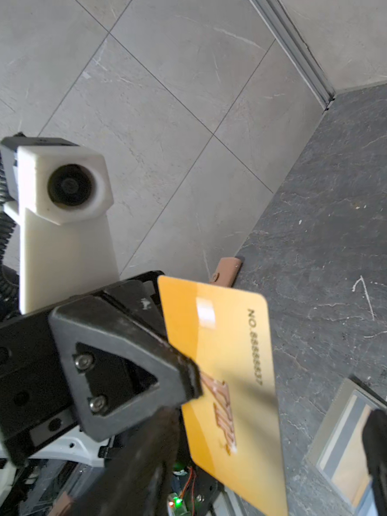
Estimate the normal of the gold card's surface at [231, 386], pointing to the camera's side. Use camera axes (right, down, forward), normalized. (-0.76, 0.26, -0.60)
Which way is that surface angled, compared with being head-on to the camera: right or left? Left.
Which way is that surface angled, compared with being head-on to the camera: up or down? Down.
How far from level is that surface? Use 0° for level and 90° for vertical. 45°.
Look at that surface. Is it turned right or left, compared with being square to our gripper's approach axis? Left.
